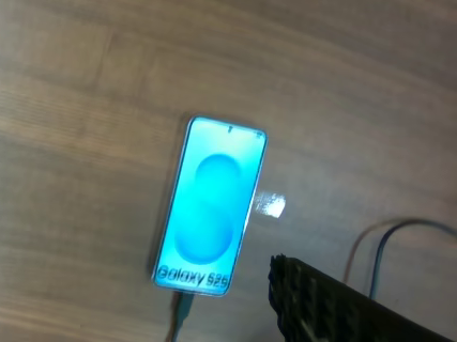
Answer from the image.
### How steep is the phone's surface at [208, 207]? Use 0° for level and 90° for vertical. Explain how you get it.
Normal (right, down, forward): [0.41, 0.16, -0.90]
Up: [0.45, 0.16, -0.88]
Result: 2 degrees

